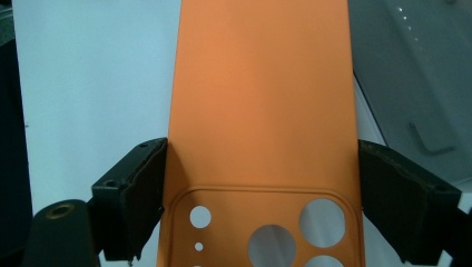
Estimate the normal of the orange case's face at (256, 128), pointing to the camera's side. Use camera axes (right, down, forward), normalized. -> [-0.02, -0.17, -0.98]
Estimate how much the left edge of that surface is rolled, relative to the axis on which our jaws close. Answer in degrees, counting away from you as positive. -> 2
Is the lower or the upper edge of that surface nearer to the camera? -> lower
